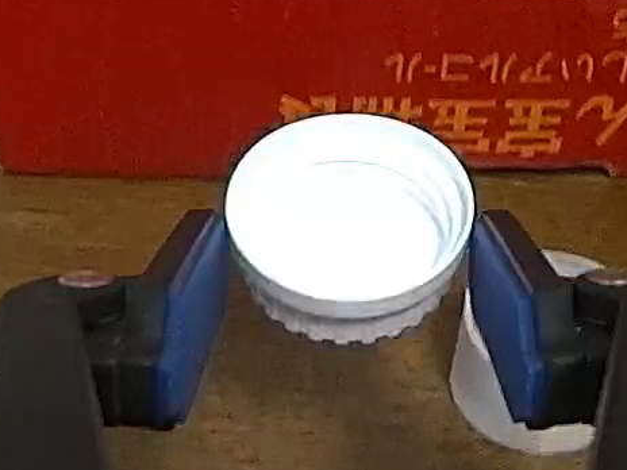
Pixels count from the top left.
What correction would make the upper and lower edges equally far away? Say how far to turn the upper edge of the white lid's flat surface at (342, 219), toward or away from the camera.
turn it 34° toward the camera
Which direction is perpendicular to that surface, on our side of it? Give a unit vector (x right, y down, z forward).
[-0.01, -0.55, -0.84]
